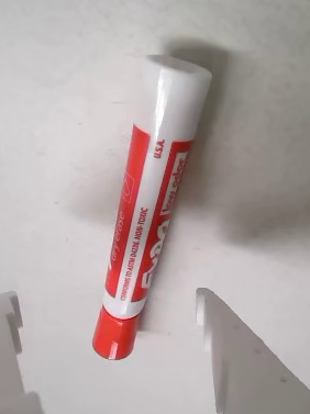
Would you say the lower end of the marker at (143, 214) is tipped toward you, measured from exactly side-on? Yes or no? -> No.
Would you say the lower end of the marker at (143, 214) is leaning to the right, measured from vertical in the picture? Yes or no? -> No.
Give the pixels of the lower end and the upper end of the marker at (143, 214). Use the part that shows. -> (110, 359) and (178, 59)
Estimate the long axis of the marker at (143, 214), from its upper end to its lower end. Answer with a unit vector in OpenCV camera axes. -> (-0.21, 0.84, 0.50)
